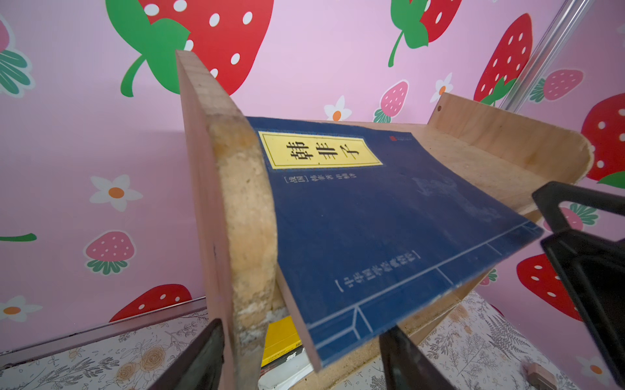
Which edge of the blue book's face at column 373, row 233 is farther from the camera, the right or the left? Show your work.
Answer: Normal (right, down, forward): [0.27, -0.76, -0.59]
Result: Right.
